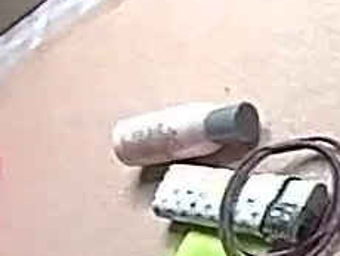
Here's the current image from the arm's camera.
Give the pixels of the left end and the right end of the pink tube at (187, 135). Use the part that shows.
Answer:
(111, 147) and (263, 125)
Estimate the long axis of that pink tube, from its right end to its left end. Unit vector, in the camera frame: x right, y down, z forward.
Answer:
[-0.74, 0.10, 0.67]
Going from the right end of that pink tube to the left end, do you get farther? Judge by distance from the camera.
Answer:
Yes.
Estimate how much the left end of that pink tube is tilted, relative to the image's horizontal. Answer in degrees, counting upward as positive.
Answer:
-8
